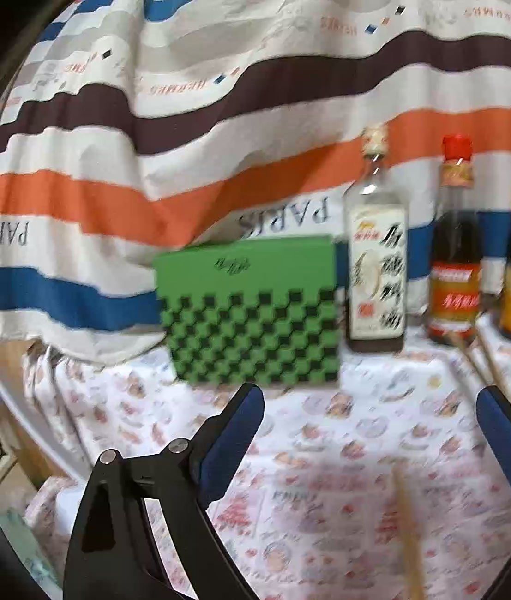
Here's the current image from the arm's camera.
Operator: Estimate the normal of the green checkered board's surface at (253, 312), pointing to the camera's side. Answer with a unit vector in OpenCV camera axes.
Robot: (-0.23, 0.28, -0.93)
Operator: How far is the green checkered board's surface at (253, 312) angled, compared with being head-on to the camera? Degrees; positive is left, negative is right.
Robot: 14
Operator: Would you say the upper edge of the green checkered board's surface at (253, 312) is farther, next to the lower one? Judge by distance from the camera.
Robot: no
